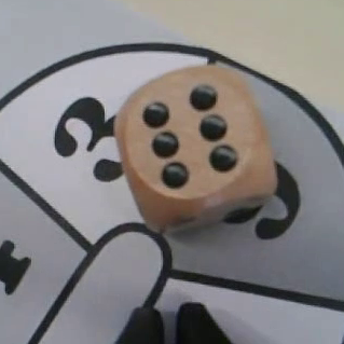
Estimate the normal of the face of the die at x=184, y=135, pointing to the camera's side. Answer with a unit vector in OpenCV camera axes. (-0.08, -0.22, -0.97)
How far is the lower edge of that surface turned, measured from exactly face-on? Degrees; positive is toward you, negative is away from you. 16
